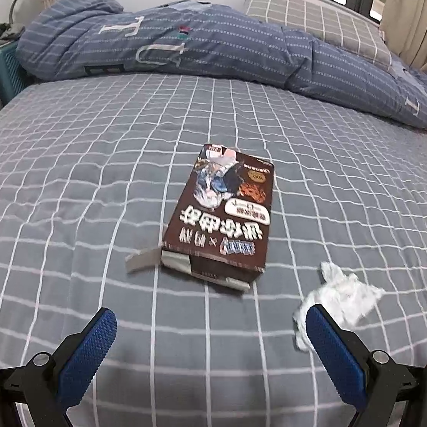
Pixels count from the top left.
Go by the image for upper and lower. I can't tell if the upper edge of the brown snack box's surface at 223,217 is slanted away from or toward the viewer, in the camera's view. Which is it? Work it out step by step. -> Normal (right, down, forward): [0.14, -0.60, -0.79]
Result: away
